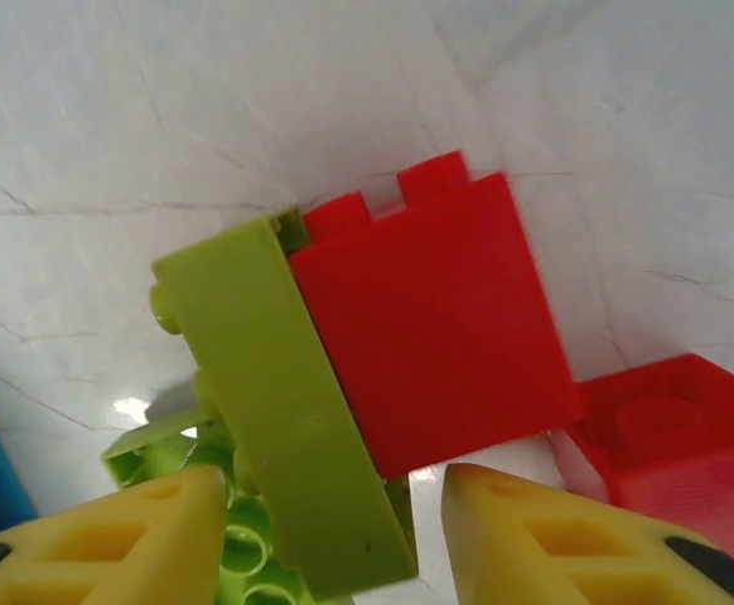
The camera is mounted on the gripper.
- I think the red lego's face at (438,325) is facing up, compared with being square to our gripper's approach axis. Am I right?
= Yes
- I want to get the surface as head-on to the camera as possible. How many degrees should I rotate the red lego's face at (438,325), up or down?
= Turn it 16° up
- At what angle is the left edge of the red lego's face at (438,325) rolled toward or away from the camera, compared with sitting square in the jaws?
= 4° away from the camera
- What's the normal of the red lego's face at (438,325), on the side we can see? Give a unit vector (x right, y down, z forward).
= x=0.00, y=0.23, z=-0.97
